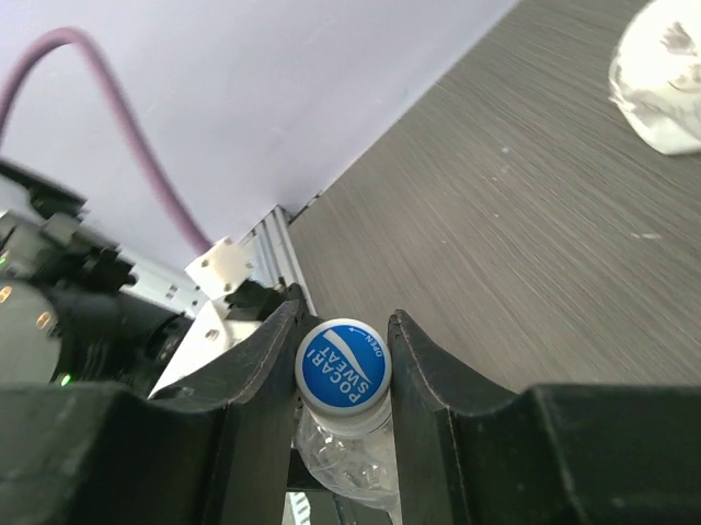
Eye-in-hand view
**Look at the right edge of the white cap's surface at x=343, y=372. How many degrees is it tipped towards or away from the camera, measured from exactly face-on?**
towards by 5°

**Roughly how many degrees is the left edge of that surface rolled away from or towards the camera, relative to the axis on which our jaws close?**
away by 4°

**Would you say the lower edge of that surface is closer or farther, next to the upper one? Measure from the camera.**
closer

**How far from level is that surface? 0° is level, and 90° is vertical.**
35°

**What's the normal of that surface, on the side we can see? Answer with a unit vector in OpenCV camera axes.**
(-0.07, -0.43, -0.90)

